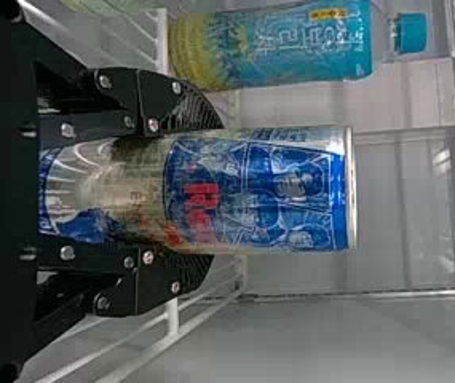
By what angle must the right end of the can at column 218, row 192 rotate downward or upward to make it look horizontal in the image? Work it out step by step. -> Ends: right column 357, row 189; left column 39, row 195
Result: Turn it 1 deg downward.
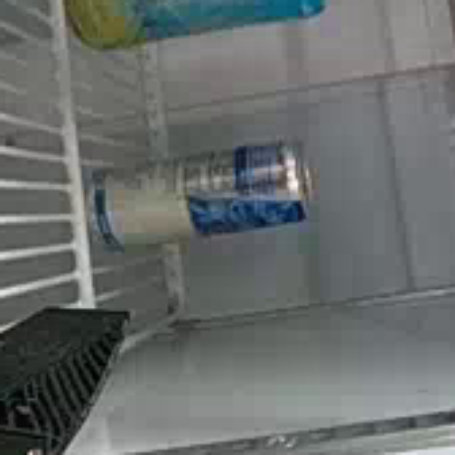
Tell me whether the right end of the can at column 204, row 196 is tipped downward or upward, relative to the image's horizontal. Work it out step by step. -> Ends: right column 310, row 177; left column 89, row 216
Result: Upward.
